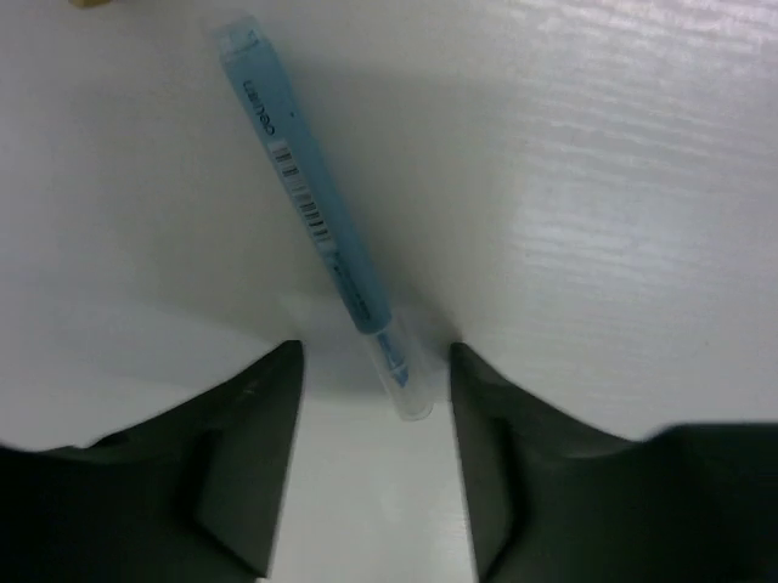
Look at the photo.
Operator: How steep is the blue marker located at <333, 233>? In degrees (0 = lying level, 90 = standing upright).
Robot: 2 deg.
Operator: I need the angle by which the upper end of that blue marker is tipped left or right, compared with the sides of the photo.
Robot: Left by 26 deg.
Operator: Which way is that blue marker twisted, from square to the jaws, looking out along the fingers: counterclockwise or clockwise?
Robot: Counterclockwise.
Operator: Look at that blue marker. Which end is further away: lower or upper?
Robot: Lower.
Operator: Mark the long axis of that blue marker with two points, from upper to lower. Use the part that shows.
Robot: <231, 21> and <421, 418>
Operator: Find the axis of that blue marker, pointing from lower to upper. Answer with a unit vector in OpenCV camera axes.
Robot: (-0.33, -0.76, -0.55)
